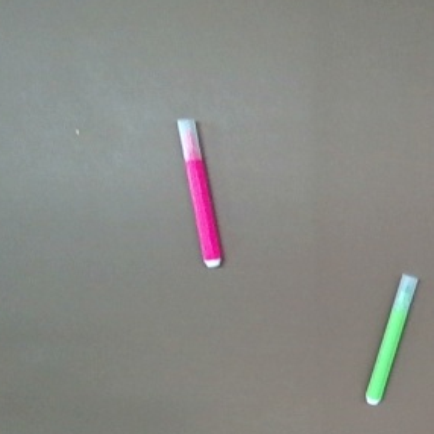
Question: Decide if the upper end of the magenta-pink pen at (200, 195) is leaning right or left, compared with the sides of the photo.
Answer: Left

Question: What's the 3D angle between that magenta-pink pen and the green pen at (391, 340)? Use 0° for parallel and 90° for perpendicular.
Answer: 24°

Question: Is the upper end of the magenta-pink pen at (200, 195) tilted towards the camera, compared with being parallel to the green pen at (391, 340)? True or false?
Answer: False

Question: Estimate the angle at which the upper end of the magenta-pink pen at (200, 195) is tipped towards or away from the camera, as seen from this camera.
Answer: 3° away

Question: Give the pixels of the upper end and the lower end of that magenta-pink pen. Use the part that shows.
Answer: (186, 118) and (214, 267)

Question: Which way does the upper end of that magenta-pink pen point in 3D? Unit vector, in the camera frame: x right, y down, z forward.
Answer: [-0.16, -0.99, 0.02]

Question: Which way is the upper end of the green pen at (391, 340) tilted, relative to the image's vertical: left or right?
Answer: Right

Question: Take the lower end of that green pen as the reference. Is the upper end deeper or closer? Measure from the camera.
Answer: Closer

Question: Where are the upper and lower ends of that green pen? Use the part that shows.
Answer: (411, 275) and (371, 404)

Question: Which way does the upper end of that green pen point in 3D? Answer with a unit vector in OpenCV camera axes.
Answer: [0.24, -0.96, -0.12]

